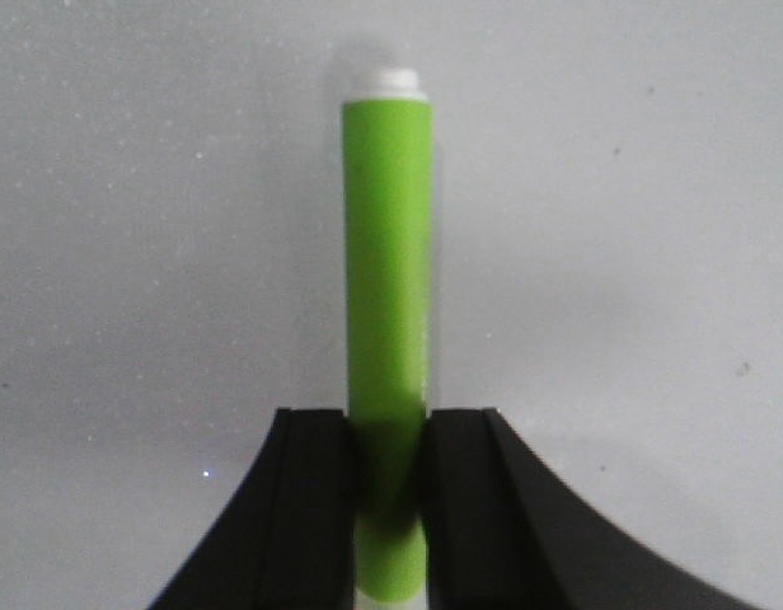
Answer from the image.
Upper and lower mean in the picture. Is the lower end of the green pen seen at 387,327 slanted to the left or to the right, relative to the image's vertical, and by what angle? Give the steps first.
Ends: lower 389,601; upper 386,69
Result: 0 degrees
